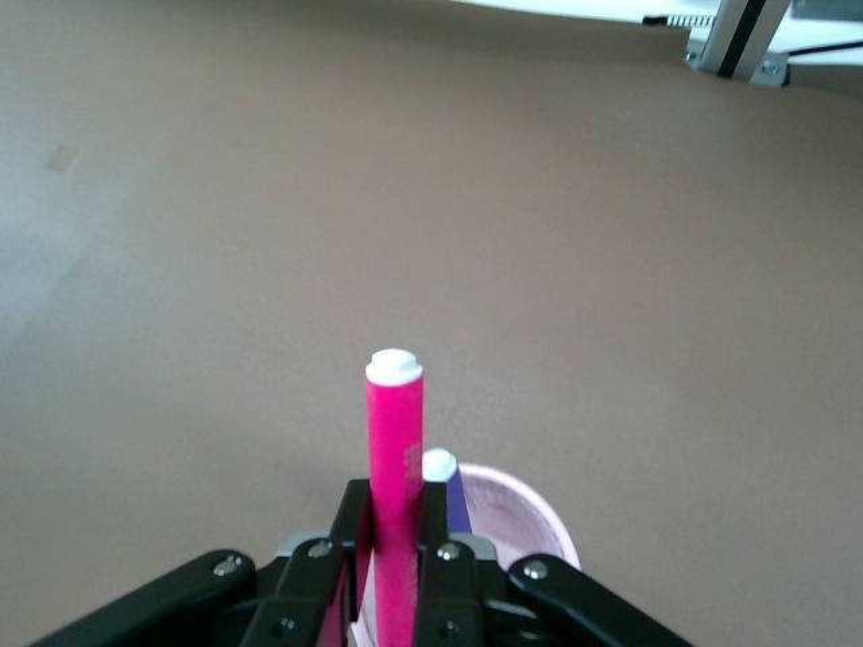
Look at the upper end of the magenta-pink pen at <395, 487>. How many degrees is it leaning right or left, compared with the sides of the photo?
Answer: left by 1°
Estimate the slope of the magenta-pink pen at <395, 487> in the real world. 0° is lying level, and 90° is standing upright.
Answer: 42°
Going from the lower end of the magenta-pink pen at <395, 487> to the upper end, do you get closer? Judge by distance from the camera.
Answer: yes
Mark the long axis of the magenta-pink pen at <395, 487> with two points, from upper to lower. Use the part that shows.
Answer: <394, 349> and <397, 646>
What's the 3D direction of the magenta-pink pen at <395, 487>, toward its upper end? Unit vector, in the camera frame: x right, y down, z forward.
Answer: (0.01, -0.95, -0.30)
